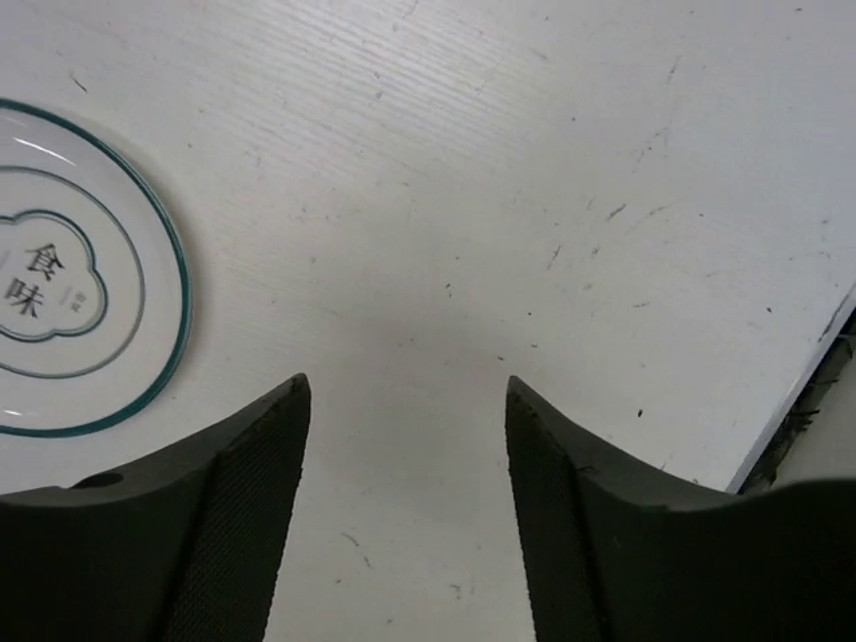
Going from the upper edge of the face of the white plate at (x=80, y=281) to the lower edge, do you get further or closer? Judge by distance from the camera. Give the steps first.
Normal (right, down, forward): x=0.06, y=0.26, z=-0.96
Result: Further
